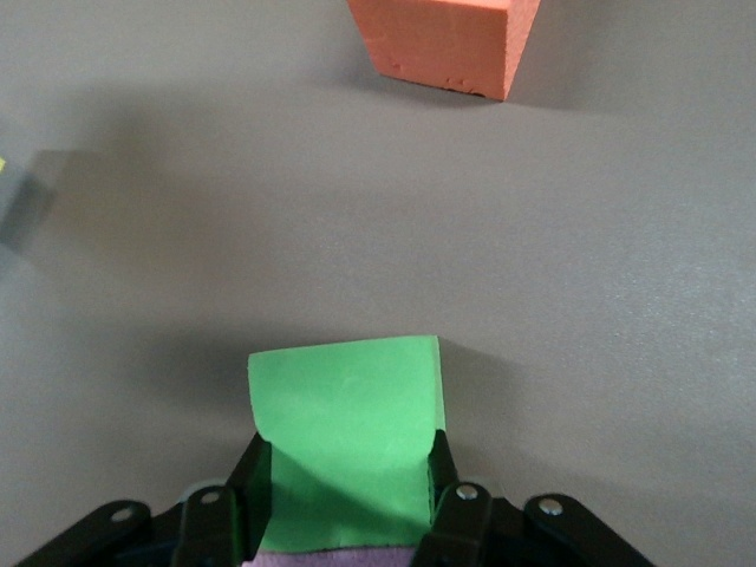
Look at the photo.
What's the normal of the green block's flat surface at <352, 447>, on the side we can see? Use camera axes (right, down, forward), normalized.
[-0.15, -0.07, -0.99]
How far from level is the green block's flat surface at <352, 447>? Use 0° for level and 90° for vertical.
7°
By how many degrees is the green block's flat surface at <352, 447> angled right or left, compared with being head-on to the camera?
left by 12°
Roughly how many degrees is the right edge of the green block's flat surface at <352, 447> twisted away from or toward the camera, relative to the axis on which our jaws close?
toward the camera by 9°
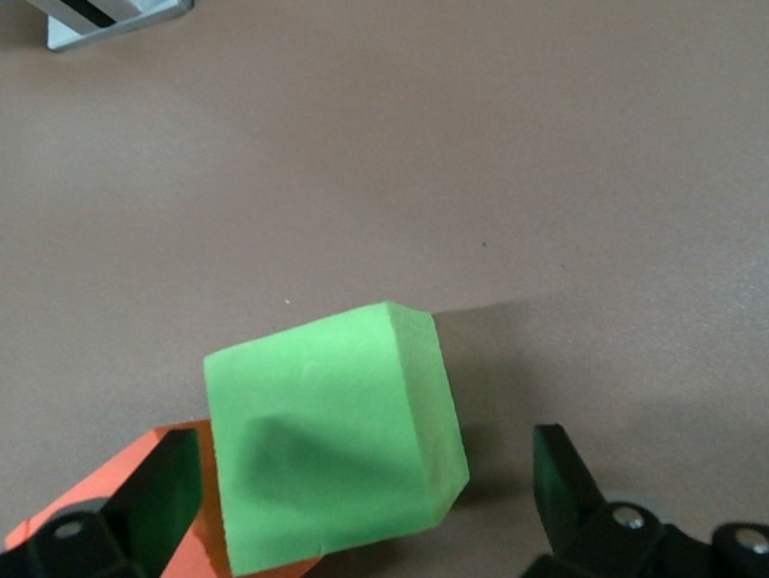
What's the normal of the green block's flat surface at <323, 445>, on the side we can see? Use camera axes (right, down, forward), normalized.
[-0.29, -0.10, -0.95]
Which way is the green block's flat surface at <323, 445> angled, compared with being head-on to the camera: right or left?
left
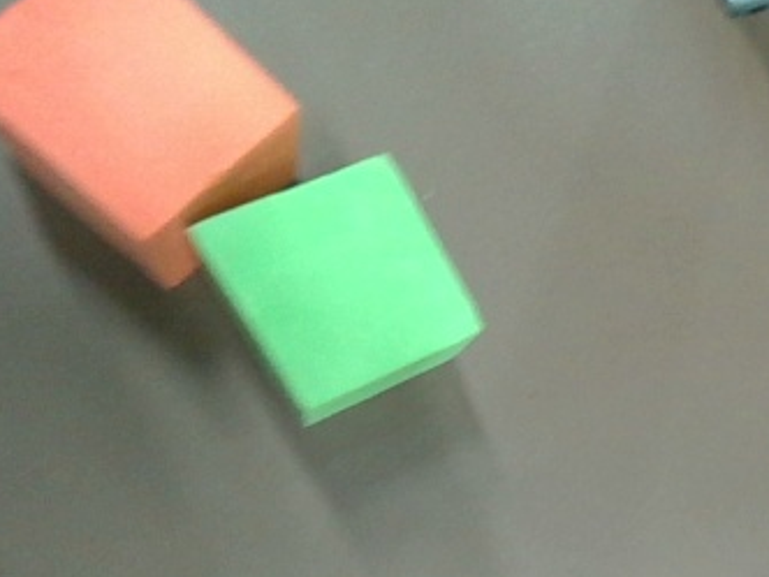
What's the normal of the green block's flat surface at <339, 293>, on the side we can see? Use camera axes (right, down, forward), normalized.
[0.08, -0.23, -0.97]
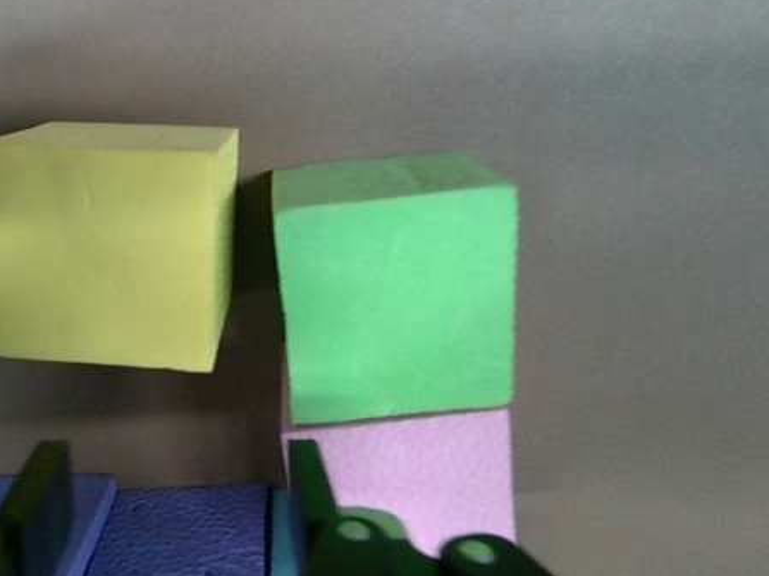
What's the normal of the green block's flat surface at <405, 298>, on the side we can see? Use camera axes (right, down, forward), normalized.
[0.13, 0.33, -0.93]
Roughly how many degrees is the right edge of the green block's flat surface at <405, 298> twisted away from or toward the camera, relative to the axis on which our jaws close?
toward the camera by 6°
